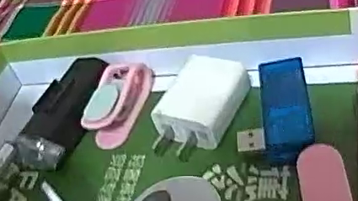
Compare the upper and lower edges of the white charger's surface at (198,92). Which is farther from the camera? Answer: The upper edge
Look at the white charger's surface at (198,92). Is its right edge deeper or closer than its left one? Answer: Closer
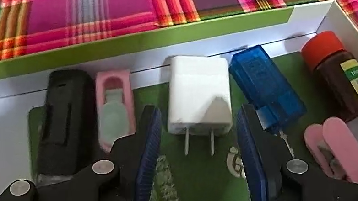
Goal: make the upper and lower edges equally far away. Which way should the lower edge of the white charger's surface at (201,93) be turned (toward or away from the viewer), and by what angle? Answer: Turn it away from the viewer by 25 degrees
